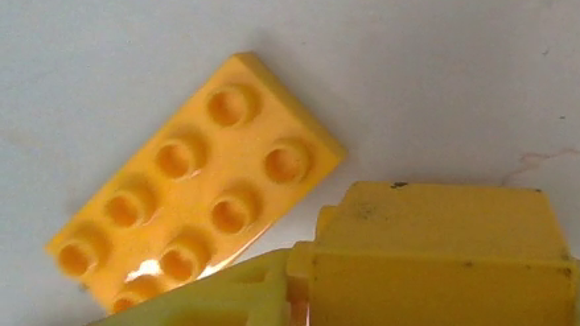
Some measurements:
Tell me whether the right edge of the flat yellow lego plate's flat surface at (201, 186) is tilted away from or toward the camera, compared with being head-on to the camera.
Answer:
Toward
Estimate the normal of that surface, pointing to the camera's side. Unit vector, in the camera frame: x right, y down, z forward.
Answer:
x=-0.29, y=0.24, z=-0.93
